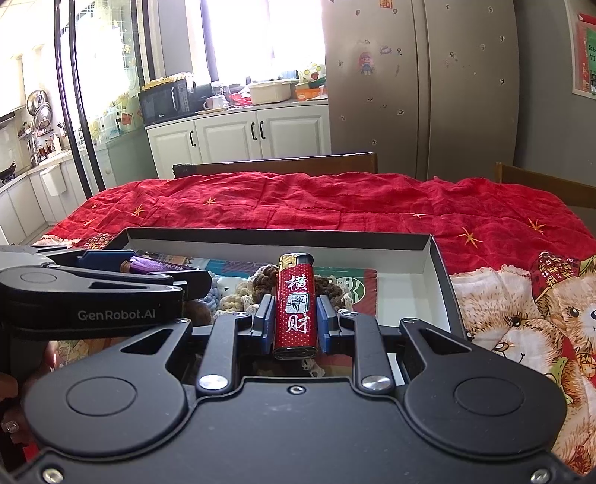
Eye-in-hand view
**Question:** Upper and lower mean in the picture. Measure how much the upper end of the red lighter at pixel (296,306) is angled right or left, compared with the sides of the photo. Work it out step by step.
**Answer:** Ends: upper (296,253); lower (296,359)
Result: 0 degrees.

